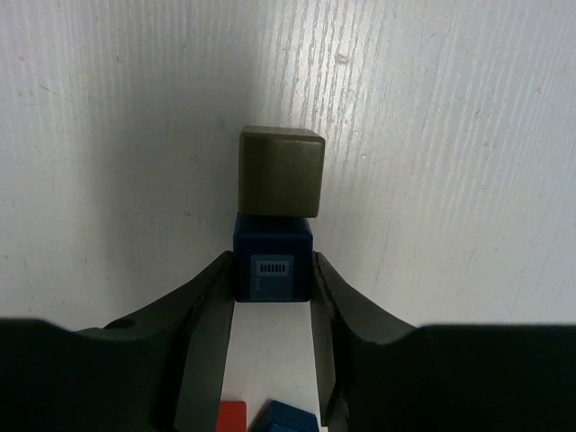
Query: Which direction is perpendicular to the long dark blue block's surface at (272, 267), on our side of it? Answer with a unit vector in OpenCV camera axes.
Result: [0.10, 0.24, -0.96]
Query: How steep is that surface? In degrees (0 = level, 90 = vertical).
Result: 5 deg.
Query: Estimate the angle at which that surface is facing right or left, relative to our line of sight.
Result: 4 deg right.
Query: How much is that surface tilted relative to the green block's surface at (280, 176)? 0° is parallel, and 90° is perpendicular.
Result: 4 deg.
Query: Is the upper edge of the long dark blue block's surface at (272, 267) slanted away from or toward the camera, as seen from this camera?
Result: Toward.
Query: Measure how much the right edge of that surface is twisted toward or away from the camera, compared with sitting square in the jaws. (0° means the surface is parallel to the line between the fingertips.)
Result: 6 deg away.
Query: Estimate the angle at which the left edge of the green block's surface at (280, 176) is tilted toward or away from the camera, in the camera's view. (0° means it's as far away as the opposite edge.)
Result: 4 deg toward.
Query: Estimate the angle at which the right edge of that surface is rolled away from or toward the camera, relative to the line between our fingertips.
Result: 5 deg away.
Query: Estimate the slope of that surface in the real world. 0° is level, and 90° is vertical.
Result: 1 deg.
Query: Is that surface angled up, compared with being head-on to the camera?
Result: Nope.
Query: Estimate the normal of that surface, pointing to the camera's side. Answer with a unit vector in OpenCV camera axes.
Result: [0.08, 0.31, -0.95]
